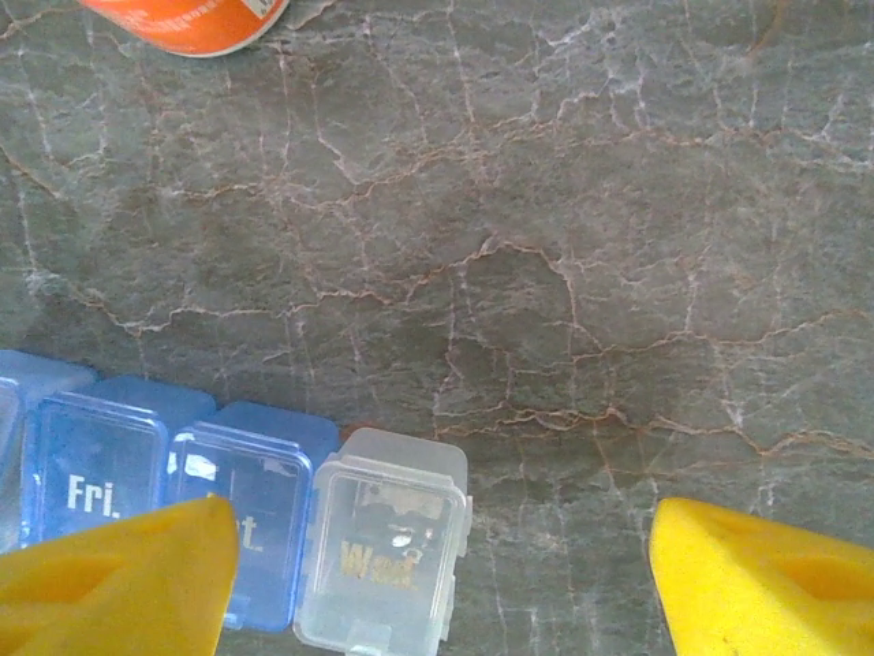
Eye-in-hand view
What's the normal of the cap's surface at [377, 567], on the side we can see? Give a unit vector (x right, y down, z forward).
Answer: x=-0.06, y=0.14, z=-0.99
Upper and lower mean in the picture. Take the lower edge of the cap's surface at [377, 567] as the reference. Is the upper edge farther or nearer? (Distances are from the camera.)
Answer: Nearer.
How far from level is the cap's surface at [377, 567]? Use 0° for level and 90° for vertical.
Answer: 2°.
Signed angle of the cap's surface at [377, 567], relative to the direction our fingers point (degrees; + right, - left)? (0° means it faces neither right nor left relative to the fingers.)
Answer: -3
